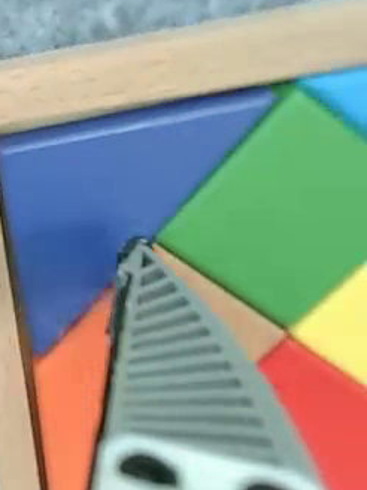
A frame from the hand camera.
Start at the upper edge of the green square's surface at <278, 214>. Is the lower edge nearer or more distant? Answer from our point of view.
More distant.

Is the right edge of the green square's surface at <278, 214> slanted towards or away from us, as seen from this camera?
Away.

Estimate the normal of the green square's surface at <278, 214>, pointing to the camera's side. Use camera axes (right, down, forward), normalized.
[0.30, 0.48, -0.82]

